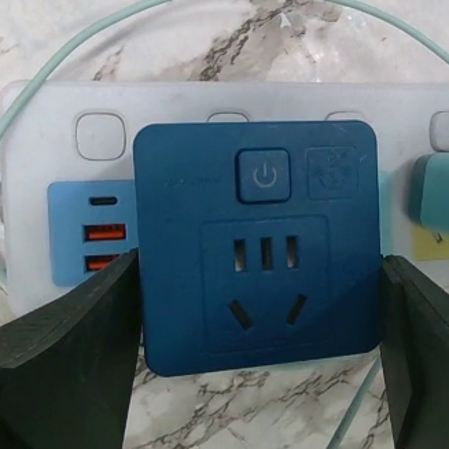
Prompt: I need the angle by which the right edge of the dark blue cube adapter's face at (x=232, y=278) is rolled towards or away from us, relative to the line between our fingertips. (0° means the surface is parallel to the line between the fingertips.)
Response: away by 13°

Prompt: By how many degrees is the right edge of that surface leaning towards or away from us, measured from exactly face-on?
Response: away by 7°

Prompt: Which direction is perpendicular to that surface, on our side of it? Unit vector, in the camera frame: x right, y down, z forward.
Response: (0.10, 0.07, -0.99)

